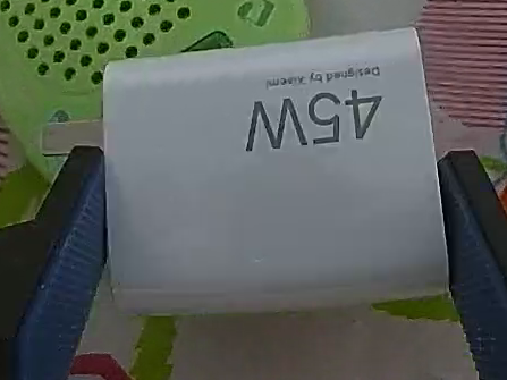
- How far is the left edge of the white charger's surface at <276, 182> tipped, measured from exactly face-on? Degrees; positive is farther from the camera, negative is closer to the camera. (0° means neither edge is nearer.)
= 6
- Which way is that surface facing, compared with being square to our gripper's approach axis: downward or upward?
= upward
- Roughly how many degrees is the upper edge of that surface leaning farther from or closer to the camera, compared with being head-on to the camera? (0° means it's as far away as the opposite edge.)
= farther from the camera by 5°
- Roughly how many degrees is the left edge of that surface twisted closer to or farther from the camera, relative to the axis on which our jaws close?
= farther from the camera by 6°
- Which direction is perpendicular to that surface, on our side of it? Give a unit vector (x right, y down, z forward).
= x=-0.13, y=-0.07, z=-0.99
